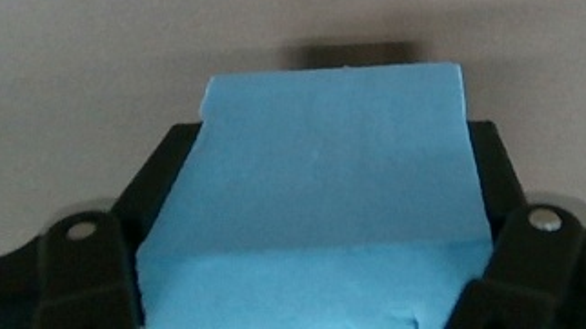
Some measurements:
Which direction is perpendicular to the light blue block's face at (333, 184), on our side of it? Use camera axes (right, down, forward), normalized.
x=-0.09, y=-0.79, z=-0.60

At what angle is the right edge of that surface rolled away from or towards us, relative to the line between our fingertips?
towards us by 1 degree

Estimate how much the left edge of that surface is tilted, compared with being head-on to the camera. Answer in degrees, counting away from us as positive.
6

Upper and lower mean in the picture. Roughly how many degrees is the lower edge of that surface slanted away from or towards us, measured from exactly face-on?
towards us by 51 degrees

